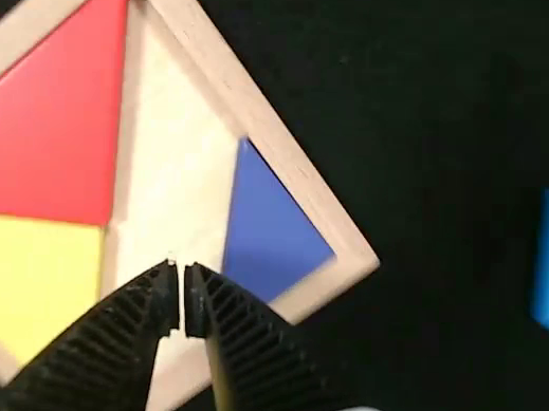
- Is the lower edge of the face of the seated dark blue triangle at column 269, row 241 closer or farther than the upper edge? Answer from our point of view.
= farther
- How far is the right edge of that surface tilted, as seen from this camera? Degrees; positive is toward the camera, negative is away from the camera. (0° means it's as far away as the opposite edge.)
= -14
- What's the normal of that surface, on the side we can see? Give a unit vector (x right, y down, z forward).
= x=0.24, y=0.21, z=-0.95
